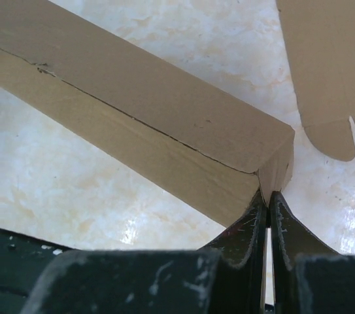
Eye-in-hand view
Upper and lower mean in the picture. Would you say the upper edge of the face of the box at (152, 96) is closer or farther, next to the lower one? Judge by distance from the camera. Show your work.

Normal (right, down, forward): (-0.14, -0.54, -0.83)
Result: farther

